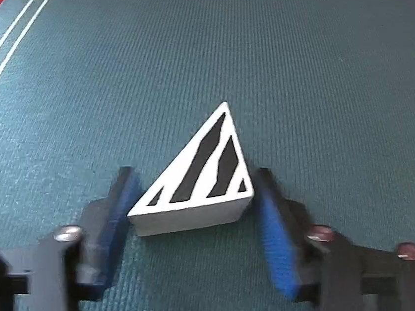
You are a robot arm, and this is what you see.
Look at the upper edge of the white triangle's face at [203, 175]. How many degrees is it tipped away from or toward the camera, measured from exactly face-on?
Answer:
Away by 30°
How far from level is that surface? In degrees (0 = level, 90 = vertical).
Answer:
7°
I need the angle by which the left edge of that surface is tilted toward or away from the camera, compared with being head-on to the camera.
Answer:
0°
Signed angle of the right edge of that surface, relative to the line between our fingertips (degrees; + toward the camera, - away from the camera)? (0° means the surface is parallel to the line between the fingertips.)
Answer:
2
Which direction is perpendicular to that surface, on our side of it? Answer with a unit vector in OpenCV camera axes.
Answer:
(0.01, -0.56, -0.83)
